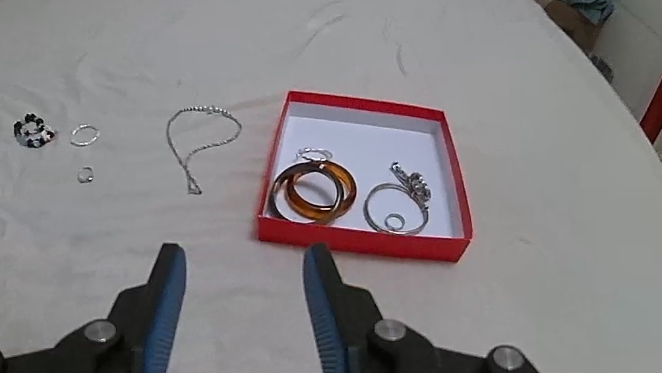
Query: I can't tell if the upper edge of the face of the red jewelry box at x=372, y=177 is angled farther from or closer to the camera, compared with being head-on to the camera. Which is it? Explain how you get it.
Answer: Normal (right, down, forward): x=0.13, y=-0.67, z=-0.73
Result: Farther.
